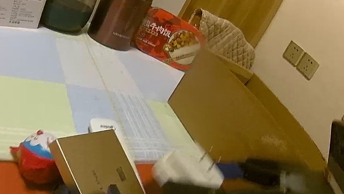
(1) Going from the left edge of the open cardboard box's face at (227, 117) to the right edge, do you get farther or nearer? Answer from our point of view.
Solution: Nearer.
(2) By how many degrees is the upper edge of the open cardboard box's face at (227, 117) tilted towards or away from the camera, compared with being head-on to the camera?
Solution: Away from the camera by 4 deg.
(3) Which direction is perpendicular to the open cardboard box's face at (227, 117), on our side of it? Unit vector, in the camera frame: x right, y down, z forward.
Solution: x=-0.72, y=-0.10, z=-0.69
